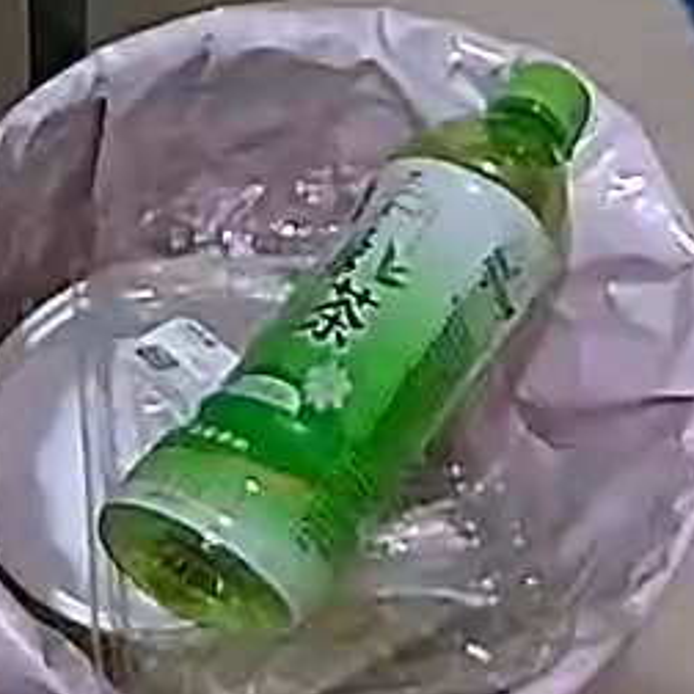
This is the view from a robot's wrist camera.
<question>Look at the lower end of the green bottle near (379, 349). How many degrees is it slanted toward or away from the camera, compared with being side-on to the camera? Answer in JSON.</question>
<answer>{"direction": "toward", "degrees": 29}</answer>
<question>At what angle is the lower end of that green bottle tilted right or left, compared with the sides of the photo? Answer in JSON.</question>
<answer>{"direction": "left", "degrees": 35}</answer>
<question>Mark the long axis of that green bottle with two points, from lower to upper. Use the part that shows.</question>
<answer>(174, 613) and (562, 68)</answer>
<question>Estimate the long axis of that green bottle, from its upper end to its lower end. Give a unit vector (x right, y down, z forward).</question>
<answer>x=-0.49, y=0.74, z=-0.46</answer>
